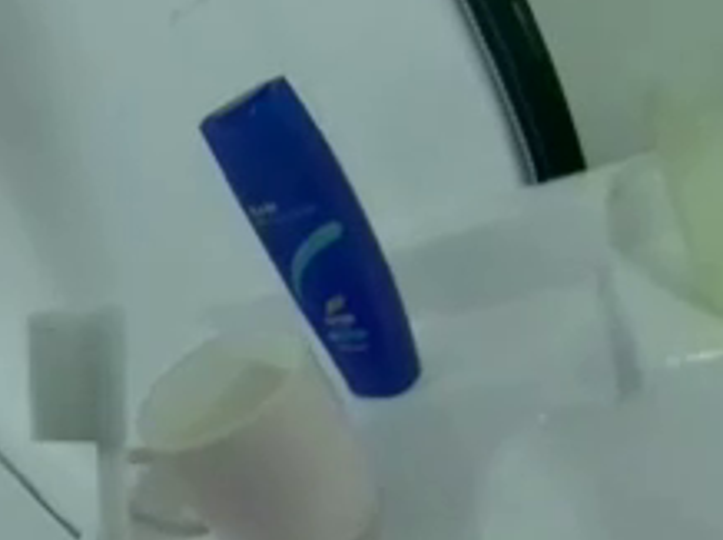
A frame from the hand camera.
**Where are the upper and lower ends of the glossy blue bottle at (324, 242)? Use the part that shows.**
(240, 96) and (396, 394)

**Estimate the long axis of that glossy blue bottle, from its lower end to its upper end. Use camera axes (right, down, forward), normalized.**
x=-0.39, y=-0.81, z=-0.44

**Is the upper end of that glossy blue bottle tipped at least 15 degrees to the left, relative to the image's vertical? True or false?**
true

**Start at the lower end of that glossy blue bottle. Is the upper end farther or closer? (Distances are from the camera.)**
closer

